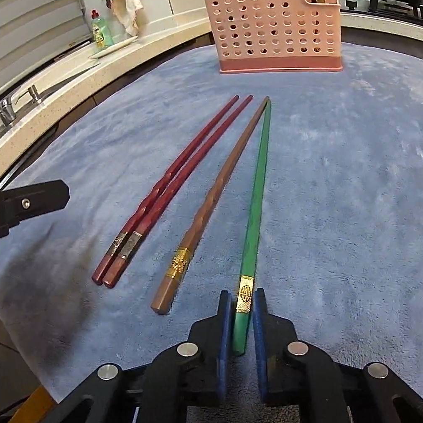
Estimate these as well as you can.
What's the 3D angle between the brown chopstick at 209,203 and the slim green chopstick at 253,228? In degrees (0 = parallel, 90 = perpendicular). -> 10 degrees
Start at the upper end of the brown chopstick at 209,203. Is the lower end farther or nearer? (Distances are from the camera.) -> Nearer
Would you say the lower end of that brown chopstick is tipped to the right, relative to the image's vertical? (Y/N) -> N
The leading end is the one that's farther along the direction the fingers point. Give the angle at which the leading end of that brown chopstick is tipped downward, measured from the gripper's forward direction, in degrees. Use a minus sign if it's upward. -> -41
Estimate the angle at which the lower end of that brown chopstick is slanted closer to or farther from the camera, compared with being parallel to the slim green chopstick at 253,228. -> Farther from the camera by 4 degrees
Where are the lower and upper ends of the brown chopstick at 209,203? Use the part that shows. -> 157,313 and 268,96
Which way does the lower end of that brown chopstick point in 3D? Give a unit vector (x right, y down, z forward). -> [-0.36, 0.74, -0.57]
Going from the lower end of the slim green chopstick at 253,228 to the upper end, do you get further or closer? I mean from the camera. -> Further
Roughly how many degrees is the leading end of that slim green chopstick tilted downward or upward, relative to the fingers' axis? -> Upward by 40 degrees
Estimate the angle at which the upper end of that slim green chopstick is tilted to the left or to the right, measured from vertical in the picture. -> To the right by 7 degrees
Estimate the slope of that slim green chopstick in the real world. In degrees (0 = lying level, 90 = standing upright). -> 0 degrees
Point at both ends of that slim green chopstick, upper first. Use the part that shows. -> 268,100 and 236,355
